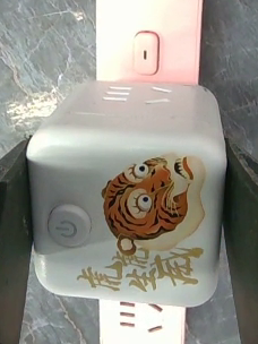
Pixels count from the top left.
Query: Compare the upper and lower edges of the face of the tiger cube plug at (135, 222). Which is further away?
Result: The lower edge.
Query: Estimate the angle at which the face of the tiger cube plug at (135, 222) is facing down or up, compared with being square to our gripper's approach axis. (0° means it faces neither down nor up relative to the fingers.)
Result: Up by 35 deg.
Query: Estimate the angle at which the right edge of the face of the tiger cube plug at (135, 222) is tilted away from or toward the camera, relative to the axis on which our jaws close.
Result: Toward the camera by 6 deg.
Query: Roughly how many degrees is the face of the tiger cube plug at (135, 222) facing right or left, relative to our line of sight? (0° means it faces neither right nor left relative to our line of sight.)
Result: Left by 7 deg.
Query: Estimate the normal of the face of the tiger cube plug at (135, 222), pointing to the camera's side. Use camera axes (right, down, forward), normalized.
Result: [-0.12, 0.41, -0.91]
